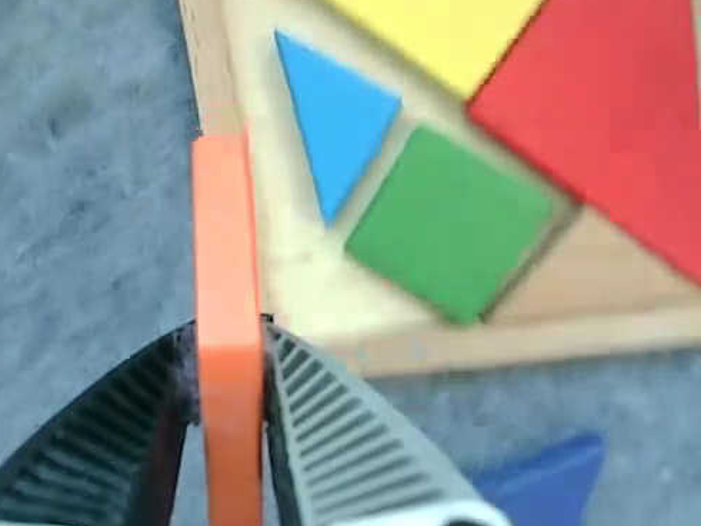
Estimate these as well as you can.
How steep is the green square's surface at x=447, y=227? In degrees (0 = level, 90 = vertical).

1 degree.

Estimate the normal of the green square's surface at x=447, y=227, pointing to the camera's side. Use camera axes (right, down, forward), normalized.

(-0.01, 0.16, -0.99)

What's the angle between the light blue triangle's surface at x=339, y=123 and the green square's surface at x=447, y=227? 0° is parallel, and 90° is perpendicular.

1 degree.

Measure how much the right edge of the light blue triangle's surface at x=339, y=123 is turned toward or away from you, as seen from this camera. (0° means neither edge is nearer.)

2 degrees toward.

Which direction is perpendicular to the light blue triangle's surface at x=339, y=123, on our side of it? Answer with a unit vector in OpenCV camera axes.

(-0.02, 0.17, -0.98)

